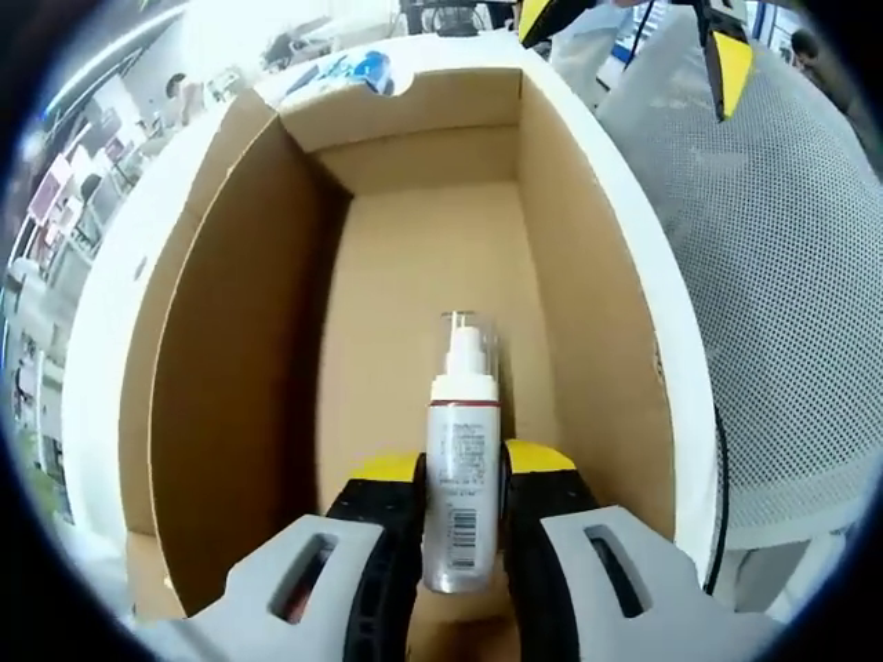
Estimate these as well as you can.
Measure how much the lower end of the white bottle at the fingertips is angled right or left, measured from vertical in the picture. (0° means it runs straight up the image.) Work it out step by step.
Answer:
Ends: lower <456, 593>; upper <470, 312>
Result: Left by 3 deg
